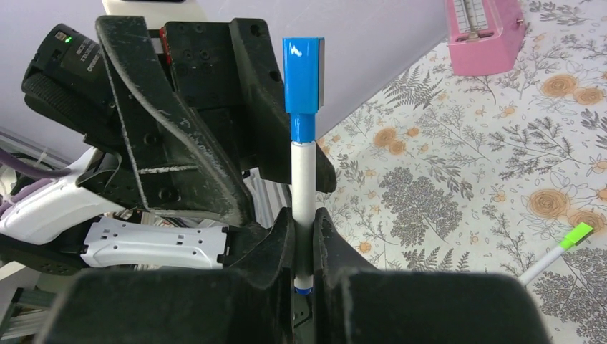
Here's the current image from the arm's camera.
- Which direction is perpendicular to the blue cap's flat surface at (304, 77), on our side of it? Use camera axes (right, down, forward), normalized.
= (-0.08, 0.41, -0.91)
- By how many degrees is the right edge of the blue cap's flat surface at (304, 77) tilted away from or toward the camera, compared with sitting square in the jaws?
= 4 degrees toward
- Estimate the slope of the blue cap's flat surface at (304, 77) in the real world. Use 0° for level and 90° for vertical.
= 65 degrees
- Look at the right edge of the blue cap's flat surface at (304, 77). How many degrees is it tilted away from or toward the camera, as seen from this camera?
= 5 degrees toward
